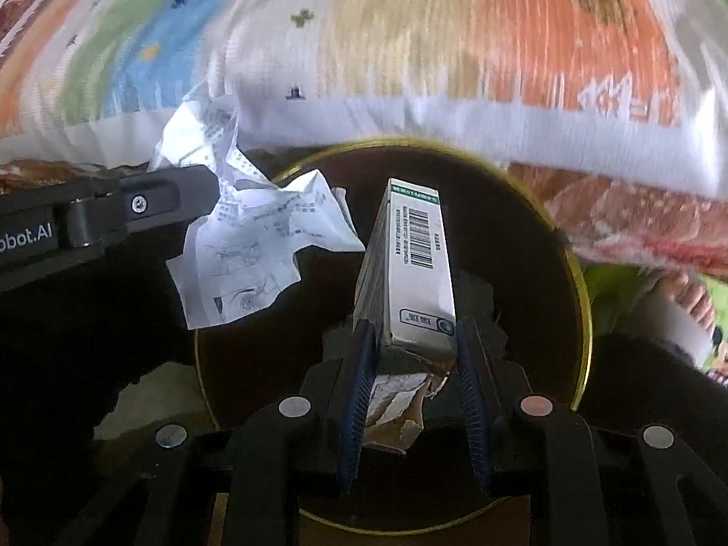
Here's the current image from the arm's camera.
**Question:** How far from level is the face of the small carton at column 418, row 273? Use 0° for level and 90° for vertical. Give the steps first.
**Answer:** Normal (right, down, forward): (0.24, -0.66, -0.71)
Up: (-0.24, -0.25, -0.94)
Result: 40 deg

